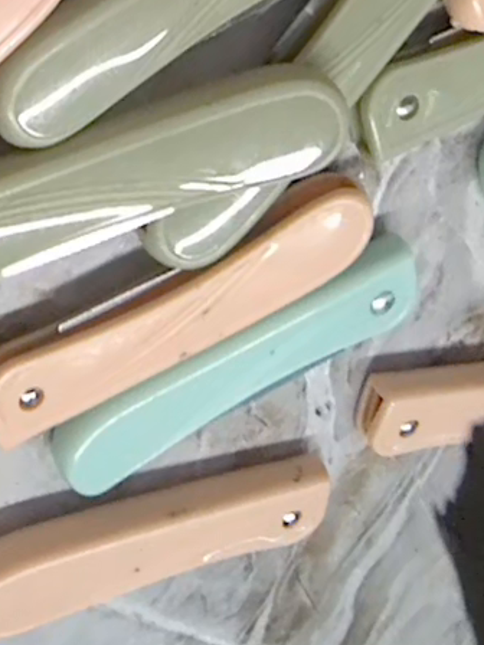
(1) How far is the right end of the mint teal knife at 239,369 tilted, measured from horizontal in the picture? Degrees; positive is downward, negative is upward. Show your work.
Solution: Ends: right 423,268; left 57,469
Result: -29
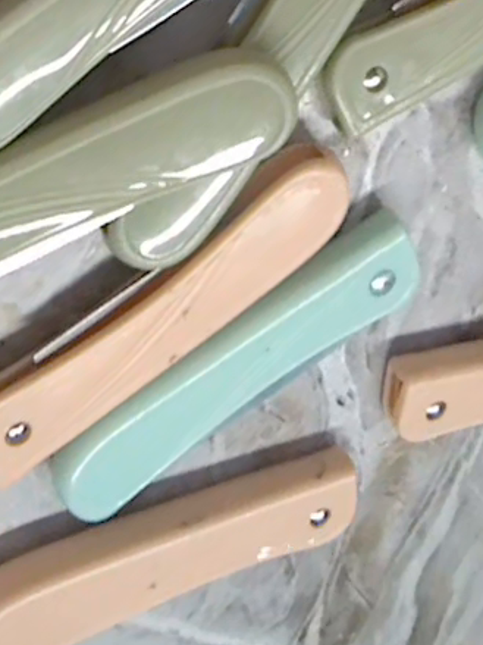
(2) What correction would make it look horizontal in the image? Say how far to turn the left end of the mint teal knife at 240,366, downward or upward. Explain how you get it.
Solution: Ends: left 62,497; right 411,240
Result: turn it up by 36 degrees
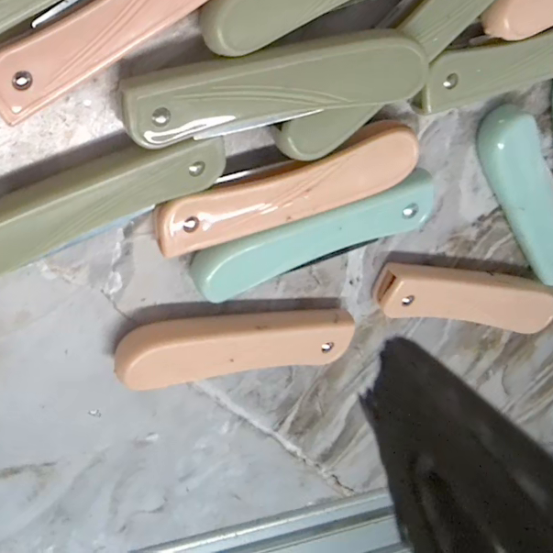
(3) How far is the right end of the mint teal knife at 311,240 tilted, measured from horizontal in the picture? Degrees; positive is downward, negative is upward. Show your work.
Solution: Ends: right 439,194; left 193,283
Result: -20
